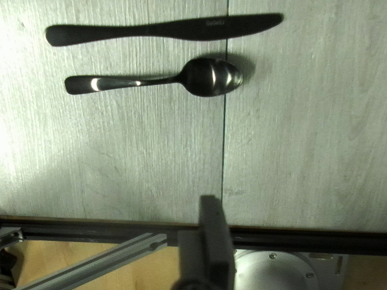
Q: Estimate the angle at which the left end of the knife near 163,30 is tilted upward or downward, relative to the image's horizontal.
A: Downward by 3 deg.
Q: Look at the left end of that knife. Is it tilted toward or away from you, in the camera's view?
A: Away from me.
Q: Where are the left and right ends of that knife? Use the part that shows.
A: 45,35 and 282,25
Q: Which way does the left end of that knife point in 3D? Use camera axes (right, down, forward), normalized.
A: [-0.99, 0.00, 0.11]
